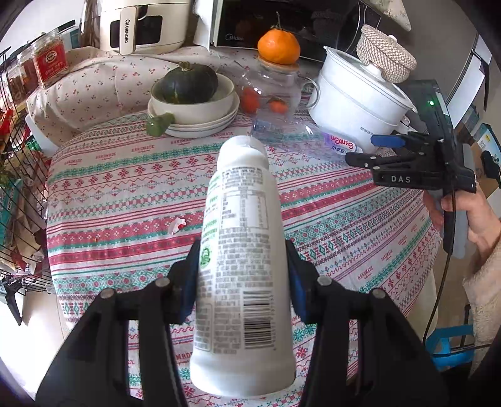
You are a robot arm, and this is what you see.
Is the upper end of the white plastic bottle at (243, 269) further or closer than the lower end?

Further

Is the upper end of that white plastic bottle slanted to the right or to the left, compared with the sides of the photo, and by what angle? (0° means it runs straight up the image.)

To the left by 2°

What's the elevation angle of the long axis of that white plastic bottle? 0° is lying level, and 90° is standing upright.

4°

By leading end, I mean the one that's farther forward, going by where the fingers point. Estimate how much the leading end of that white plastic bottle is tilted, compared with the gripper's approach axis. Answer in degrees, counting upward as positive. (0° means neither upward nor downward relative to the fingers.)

38

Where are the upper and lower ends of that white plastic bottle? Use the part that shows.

(239, 135) and (248, 397)

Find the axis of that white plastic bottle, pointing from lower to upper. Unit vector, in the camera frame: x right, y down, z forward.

(-0.05, -0.83, 0.56)

